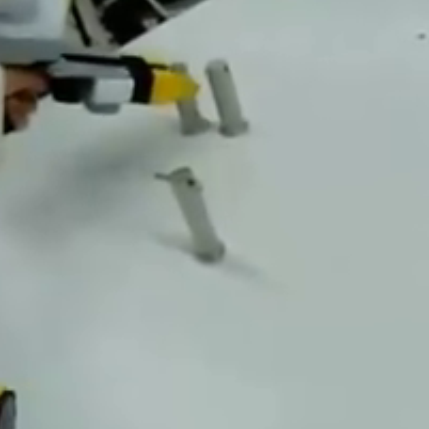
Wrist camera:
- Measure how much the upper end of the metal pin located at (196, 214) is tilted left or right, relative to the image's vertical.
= 19° left.
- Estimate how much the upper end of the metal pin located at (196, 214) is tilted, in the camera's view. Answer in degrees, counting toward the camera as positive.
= 39
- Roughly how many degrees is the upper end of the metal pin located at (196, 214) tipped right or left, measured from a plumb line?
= 2° right.
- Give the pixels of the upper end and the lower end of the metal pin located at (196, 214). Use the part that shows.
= (179, 166) and (213, 263)
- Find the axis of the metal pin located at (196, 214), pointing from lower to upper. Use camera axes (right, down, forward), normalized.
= [-0.24, -0.74, -0.63]
